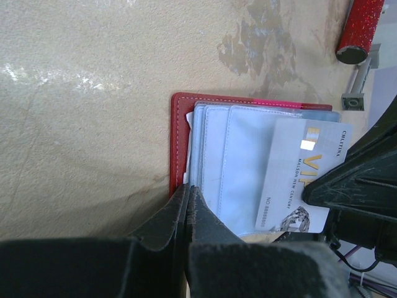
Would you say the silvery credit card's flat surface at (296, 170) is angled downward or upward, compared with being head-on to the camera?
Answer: down
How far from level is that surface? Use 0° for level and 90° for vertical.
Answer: 45 degrees
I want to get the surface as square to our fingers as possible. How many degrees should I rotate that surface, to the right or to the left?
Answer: turn it left by 2 degrees
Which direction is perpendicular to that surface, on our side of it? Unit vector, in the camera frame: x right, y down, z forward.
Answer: x=0.02, y=0.29, z=-0.96
